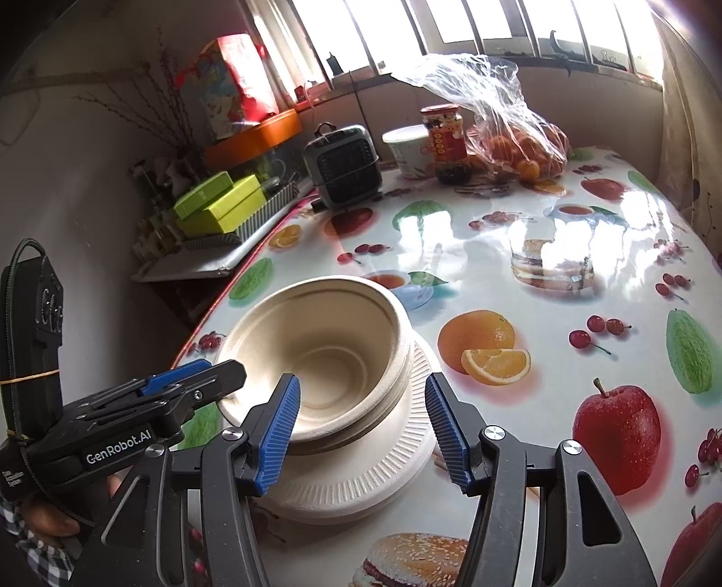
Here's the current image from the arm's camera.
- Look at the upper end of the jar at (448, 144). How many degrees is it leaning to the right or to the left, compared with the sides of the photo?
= 10° to the left
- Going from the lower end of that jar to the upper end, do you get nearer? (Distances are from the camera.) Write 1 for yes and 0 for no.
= 1
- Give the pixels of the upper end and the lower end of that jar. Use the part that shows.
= (440, 104) and (454, 184)
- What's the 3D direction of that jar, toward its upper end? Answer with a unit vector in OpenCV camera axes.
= (-0.28, -0.72, -0.64)
